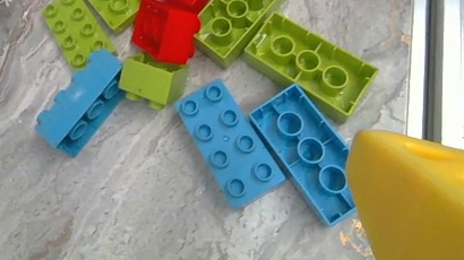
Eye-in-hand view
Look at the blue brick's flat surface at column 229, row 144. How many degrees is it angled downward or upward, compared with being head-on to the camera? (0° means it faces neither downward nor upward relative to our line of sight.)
10 degrees upward.
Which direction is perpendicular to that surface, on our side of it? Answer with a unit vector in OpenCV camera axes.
(-0.12, -0.21, -0.97)
